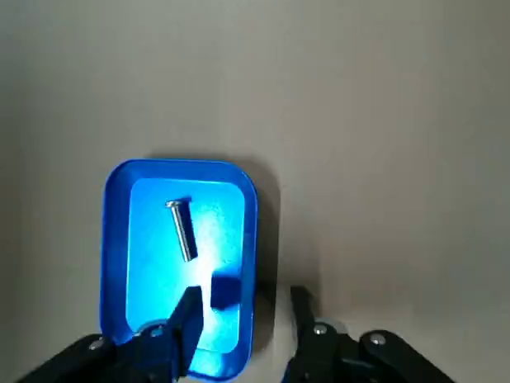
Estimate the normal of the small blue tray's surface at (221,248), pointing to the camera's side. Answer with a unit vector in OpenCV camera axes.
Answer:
(-0.33, 0.02, -0.94)
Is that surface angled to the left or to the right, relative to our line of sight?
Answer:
left
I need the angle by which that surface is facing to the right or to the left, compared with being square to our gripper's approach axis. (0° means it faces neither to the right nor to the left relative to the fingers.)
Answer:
left by 17°
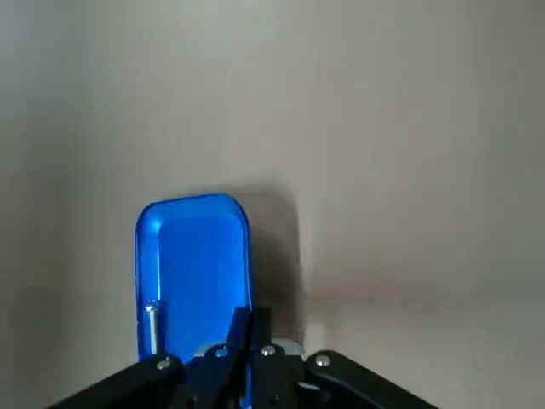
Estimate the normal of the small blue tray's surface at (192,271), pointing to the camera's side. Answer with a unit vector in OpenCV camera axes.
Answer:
(-0.15, -0.09, -0.98)
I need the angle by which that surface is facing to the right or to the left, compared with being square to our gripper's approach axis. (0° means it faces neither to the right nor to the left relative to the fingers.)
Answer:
left by 8°
